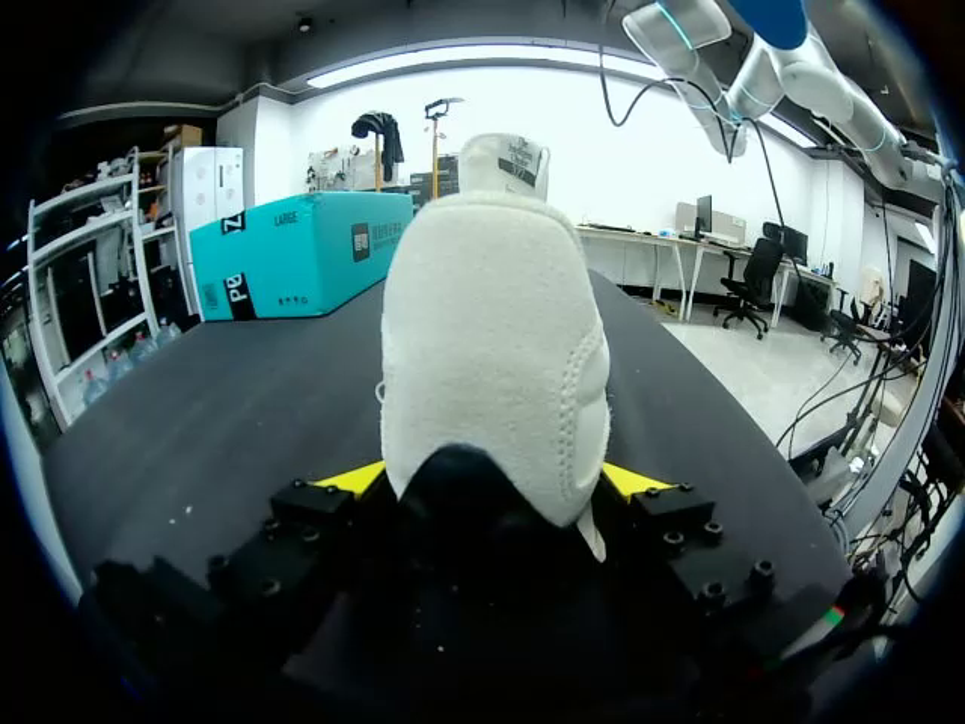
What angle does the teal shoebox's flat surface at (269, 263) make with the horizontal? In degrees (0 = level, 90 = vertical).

89°

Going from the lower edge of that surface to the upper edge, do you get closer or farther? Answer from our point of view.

Closer

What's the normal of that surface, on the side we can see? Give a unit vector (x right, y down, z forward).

[-0.07, 0.48, -0.87]

